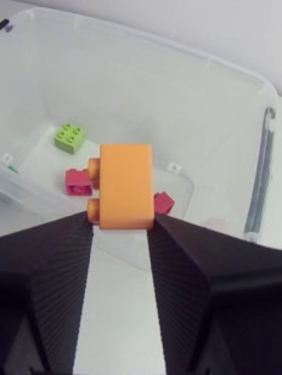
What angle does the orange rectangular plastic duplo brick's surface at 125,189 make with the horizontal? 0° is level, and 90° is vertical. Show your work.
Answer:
Normal (right, down, forward): [0.07, -0.23, -0.97]
Up: [0.11, -0.44, -0.89]
Result: 13 deg.
